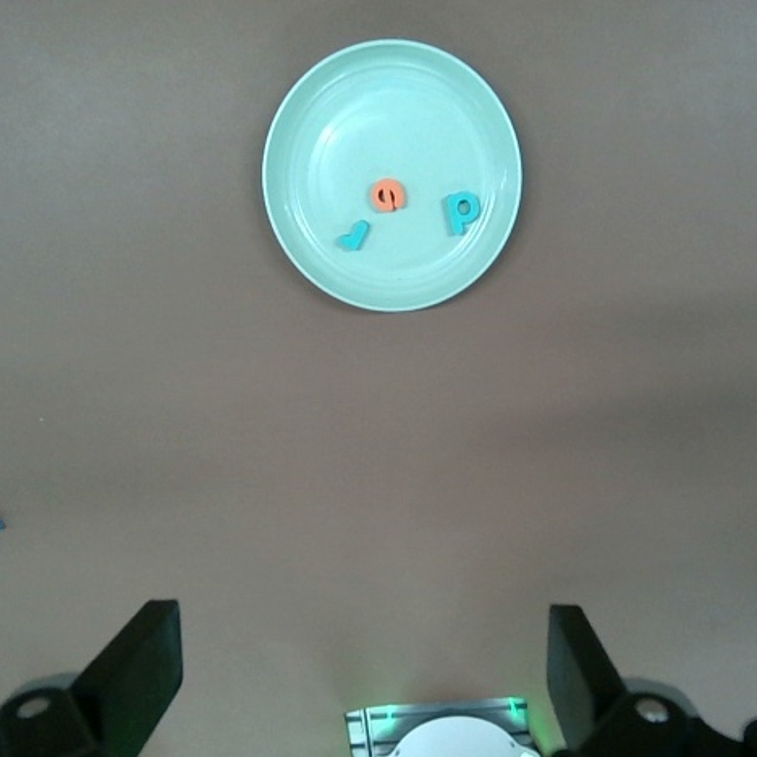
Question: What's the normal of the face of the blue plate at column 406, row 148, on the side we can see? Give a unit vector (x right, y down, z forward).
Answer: [-0.03, 0.30, -0.95]

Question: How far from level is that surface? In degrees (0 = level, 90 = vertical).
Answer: 1 degree

